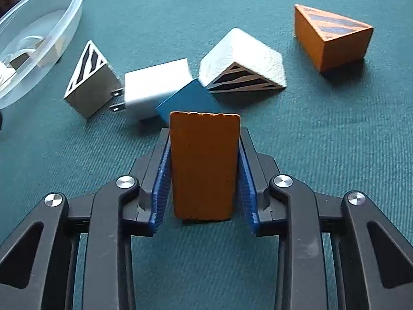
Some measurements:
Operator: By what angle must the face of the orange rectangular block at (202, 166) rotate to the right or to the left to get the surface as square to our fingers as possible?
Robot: Turn it right by 1 deg.
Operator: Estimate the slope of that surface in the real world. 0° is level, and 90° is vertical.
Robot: 46 deg.
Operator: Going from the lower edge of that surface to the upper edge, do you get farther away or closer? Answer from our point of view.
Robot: Closer.
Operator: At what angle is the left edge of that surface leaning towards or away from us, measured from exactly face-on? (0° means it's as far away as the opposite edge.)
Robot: Away by 2 deg.
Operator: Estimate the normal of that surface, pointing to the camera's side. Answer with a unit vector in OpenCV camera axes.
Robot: [-0.01, 0.41, -0.91]
